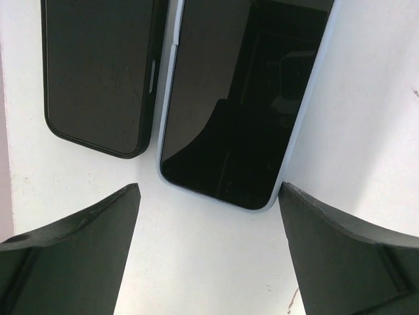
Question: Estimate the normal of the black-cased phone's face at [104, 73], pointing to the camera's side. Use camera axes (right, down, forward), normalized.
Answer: [-0.25, 0.32, -0.91]

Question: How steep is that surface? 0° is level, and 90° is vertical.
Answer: 2°

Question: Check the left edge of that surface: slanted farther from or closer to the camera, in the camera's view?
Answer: farther

